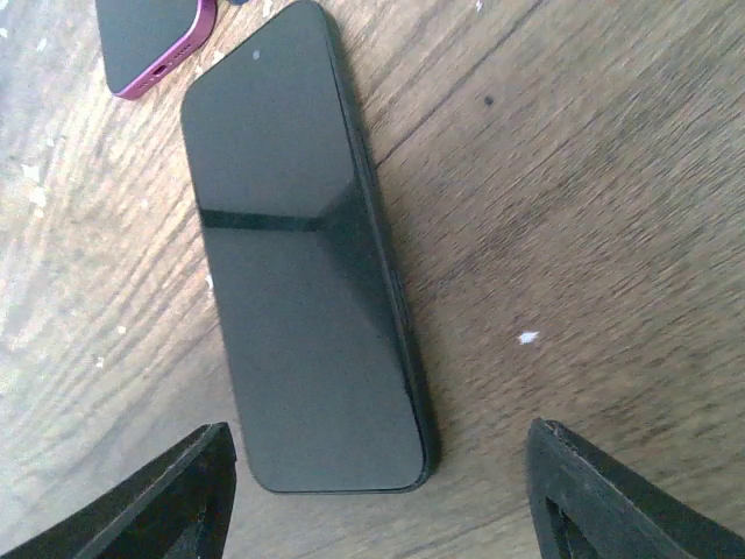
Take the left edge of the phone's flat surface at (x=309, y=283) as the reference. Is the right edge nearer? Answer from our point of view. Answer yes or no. yes
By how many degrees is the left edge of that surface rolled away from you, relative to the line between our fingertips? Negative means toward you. 31
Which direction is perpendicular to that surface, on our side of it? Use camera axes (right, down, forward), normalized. [-0.53, 0.01, -0.85]
